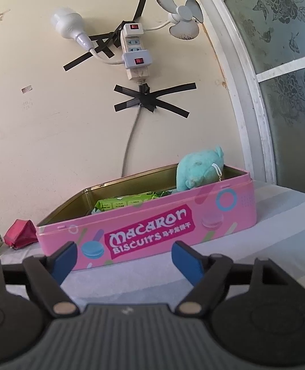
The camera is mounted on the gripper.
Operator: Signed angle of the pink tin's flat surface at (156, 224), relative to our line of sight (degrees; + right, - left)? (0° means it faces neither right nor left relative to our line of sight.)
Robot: 5
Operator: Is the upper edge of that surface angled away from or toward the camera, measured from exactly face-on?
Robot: Toward the camera.
